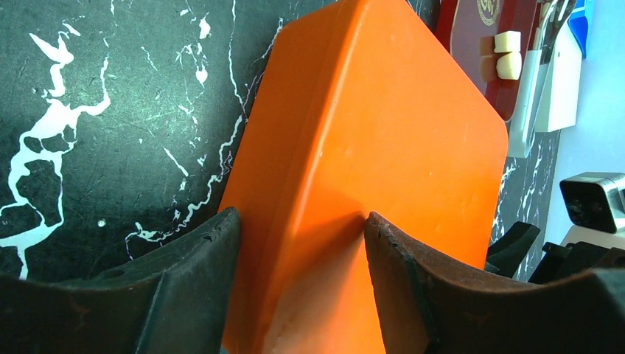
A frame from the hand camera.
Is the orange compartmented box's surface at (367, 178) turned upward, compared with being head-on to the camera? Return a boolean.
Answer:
False
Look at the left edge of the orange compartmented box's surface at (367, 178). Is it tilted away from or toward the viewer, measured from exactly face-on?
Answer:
Toward
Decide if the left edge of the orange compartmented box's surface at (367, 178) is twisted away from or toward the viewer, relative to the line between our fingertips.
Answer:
Toward
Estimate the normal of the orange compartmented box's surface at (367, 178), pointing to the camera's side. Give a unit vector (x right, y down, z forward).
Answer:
(0.65, 0.13, -0.75)
